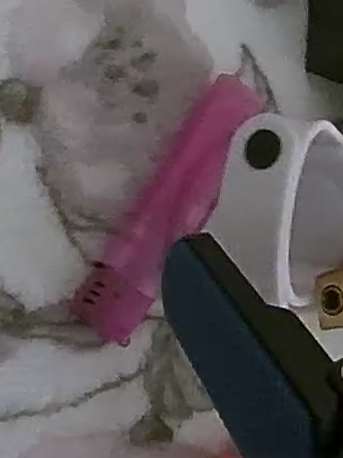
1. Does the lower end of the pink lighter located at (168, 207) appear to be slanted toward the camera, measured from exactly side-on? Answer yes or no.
yes
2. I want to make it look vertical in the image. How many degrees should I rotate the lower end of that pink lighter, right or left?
turn it 30 degrees right
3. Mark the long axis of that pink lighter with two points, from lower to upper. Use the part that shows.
(91, 331) and (236, 78)
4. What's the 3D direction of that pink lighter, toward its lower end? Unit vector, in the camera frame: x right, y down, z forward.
x=-0.48, y=0.84, z=-0.26
